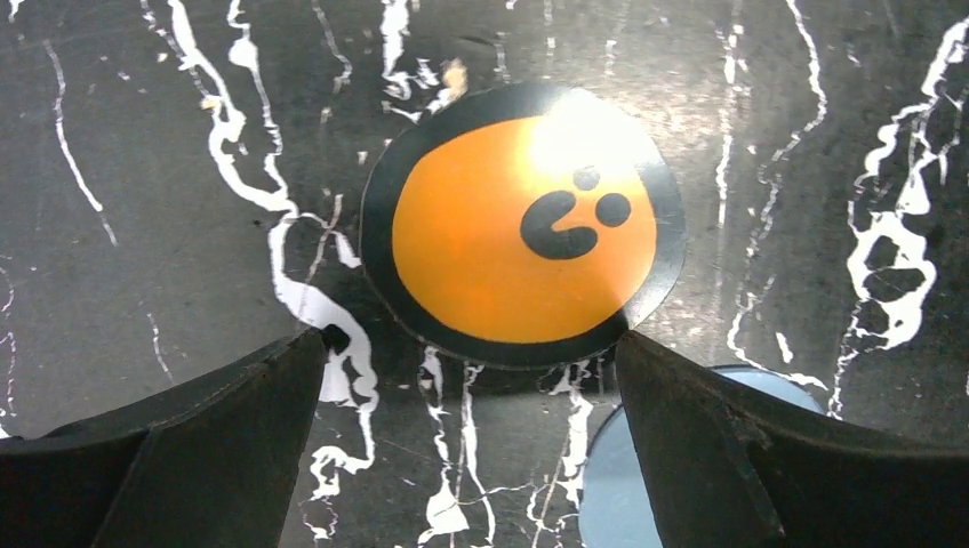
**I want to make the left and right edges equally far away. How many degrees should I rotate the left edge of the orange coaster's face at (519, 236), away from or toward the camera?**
Turn it 4° away from the camera

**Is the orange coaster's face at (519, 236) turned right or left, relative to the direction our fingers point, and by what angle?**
1° left

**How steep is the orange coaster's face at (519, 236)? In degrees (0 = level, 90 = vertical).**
1°

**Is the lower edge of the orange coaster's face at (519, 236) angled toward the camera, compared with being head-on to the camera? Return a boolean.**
False

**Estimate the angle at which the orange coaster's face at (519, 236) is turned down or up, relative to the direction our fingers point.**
33° up

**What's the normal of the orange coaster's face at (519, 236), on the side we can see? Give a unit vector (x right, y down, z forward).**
x=0.01, y=0.28, z=-0.96

